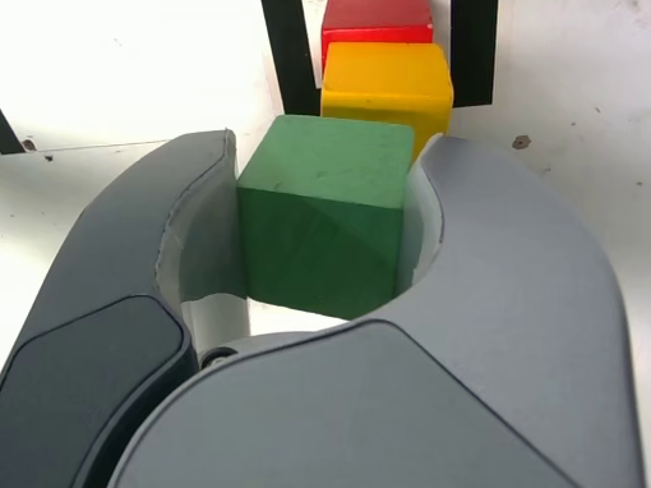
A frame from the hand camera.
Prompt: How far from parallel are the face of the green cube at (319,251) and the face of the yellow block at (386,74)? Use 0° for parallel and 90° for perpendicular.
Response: 76°

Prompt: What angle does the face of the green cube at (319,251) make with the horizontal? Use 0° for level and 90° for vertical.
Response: 13°

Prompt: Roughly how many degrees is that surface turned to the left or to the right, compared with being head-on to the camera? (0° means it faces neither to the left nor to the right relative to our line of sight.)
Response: 12° left

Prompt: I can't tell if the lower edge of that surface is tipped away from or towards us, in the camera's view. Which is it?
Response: away

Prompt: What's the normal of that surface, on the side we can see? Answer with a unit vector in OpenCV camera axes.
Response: (-0.17, 0.53, -0.83)

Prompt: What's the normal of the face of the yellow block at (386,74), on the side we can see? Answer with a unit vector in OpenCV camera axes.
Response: (0.02, -0.69, -0.72)

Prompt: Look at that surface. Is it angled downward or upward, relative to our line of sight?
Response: up

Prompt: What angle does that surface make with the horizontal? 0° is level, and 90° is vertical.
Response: 88°

